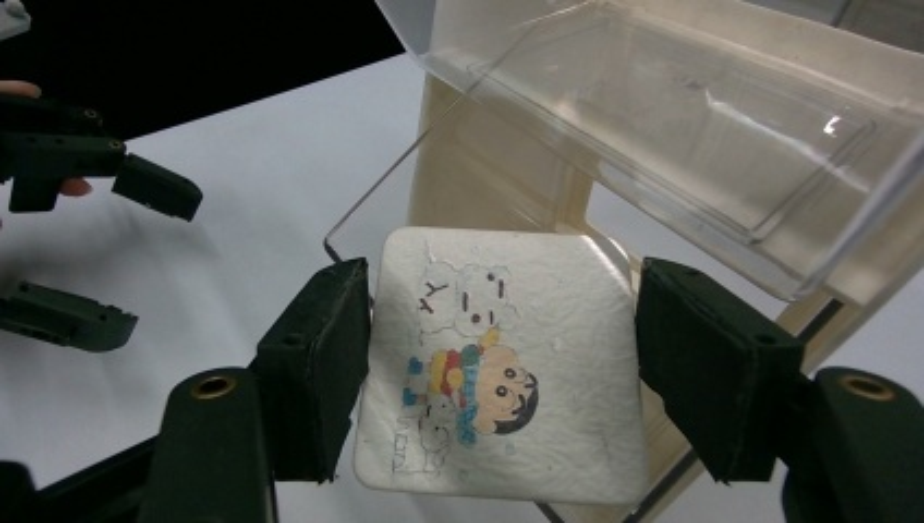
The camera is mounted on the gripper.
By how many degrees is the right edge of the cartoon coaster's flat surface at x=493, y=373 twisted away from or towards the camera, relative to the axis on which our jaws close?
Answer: Towards by 3 degrees
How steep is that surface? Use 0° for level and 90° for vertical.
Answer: 17 degrees
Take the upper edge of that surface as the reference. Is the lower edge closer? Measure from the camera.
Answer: Yes
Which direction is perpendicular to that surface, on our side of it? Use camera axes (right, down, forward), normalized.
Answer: [-0.05, -0.44, -0.90]
